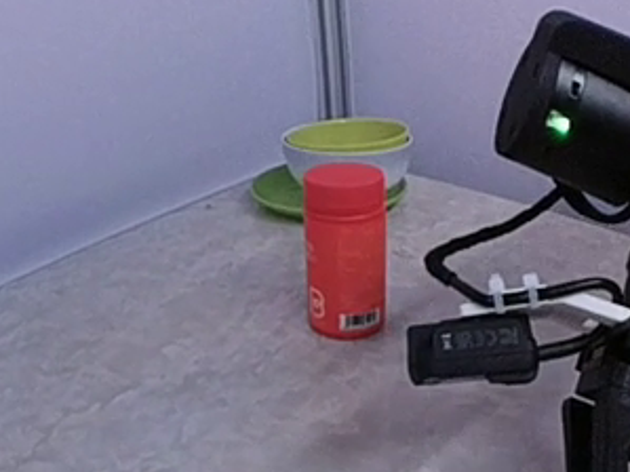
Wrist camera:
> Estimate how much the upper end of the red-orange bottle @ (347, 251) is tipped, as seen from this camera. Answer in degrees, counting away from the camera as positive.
-22
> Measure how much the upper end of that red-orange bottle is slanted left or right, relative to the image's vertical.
left by 3°
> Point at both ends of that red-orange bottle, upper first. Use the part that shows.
(341, 165) and (350, 338)
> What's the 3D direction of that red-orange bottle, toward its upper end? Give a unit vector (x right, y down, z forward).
x=-0.06, y=-0.94, z=-0.35
